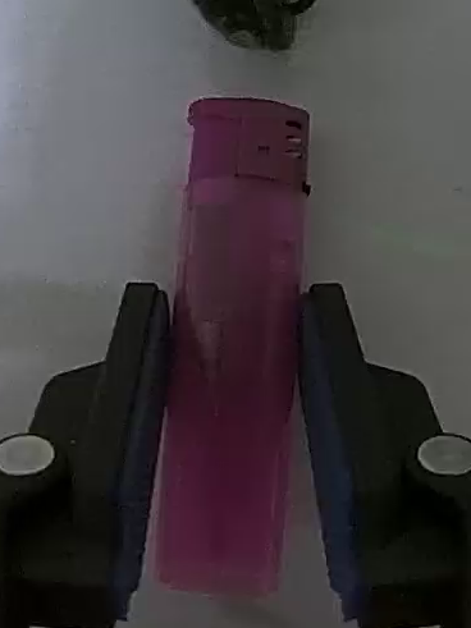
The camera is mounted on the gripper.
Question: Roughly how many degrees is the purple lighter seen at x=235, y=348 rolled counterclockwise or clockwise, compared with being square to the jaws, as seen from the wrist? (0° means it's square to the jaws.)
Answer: CW by 7 degrees

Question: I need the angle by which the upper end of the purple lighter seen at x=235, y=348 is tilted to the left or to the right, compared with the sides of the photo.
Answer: right by 6 degrees

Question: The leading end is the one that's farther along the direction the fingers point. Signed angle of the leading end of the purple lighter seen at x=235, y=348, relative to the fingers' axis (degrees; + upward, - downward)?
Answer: 61

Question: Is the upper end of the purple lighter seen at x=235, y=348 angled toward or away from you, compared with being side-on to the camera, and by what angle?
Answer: toward by 4 degrees

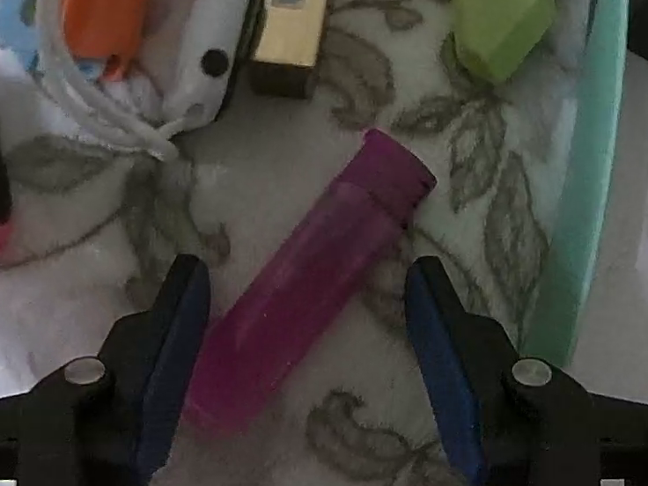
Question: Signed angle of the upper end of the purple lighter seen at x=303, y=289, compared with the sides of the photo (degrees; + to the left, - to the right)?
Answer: -38

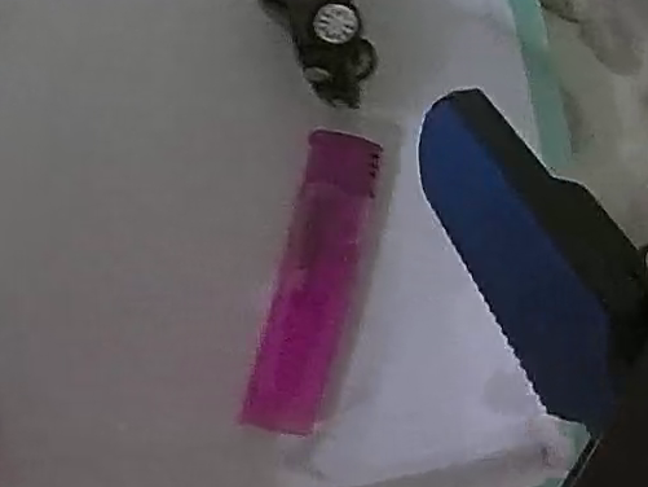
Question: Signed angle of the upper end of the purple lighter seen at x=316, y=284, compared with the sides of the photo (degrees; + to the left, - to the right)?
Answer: -14

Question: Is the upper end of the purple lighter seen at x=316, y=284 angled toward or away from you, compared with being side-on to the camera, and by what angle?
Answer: away by 4 degrees

